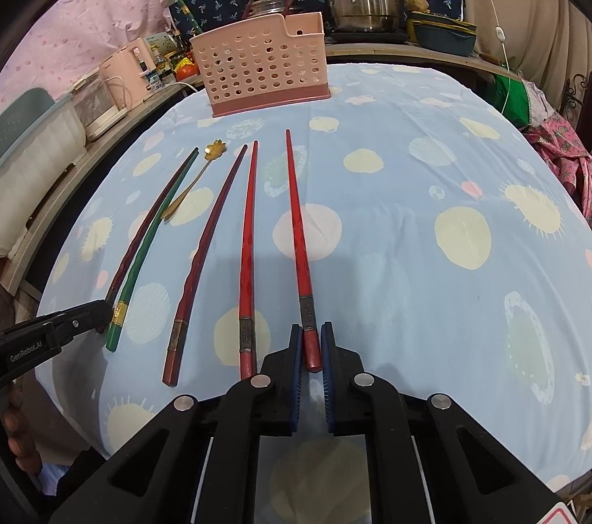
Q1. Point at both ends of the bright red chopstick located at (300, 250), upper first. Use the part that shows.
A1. (287, 129) and (314, 372)

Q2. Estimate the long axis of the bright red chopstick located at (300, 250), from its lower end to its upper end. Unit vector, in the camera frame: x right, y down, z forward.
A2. [-0.08, -0.81, 0.58]

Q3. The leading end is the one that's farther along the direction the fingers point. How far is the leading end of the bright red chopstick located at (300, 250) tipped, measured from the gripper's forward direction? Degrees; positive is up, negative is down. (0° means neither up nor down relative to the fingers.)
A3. 42

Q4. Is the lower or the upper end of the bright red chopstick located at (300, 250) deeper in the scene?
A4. the upper end

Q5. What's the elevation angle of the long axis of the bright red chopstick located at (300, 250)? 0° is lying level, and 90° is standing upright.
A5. 1°

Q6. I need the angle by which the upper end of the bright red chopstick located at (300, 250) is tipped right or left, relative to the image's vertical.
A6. 6° left

